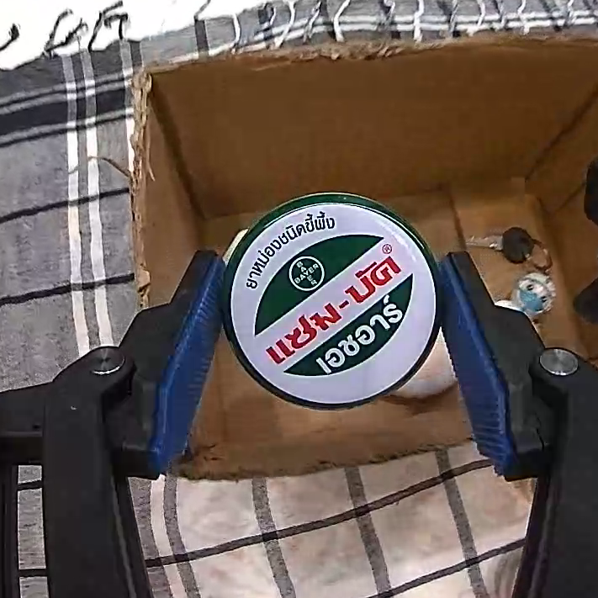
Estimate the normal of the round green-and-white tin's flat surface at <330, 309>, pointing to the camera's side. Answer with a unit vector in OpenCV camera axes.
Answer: (-0.04, 0.12, -0.99)
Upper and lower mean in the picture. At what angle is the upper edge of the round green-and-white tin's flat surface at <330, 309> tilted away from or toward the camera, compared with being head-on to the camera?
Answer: 8° toward
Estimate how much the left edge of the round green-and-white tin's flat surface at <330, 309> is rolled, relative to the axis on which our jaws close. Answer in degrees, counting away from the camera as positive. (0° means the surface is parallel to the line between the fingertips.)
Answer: 0
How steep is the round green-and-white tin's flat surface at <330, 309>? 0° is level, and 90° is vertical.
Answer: 21°
